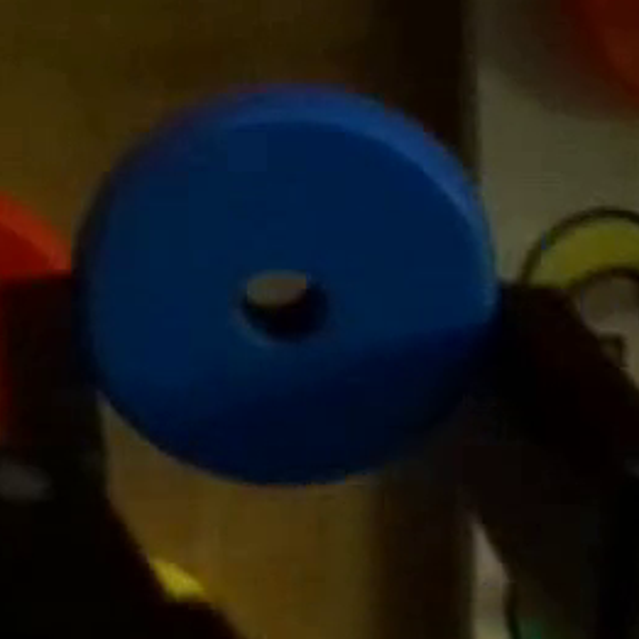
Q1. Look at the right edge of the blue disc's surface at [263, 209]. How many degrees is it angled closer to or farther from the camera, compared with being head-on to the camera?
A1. 2 deg farther from the camera.

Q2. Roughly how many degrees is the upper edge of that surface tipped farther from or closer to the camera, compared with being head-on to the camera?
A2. 12 deg closer to the camera.

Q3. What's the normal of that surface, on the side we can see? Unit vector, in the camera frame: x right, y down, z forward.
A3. (0.06, 0.27, -0.96)

